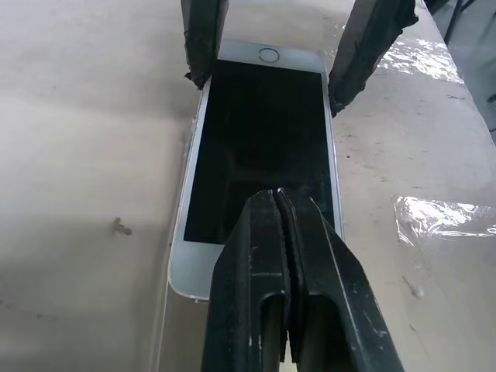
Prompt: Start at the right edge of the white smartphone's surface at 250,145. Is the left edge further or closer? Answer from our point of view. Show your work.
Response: Normal (right, down, forward): x=0.12, y=-0.44, z=-0.89
Result: Closer

